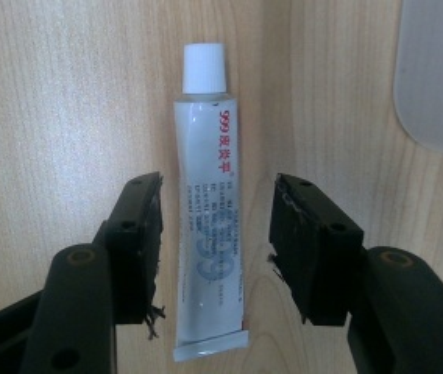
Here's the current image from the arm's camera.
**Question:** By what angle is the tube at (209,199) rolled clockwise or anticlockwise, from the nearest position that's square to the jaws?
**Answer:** 4 degrees anticlockwise.

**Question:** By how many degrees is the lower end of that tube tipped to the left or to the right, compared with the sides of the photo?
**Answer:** 2 degrees right.

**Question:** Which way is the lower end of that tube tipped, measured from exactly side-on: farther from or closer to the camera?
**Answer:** Farther.

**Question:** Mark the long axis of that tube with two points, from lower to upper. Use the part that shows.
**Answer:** (215,361) and (203,43)

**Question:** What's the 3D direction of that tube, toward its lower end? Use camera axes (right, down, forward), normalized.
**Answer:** x=0.02, y=0.94, z=0.35

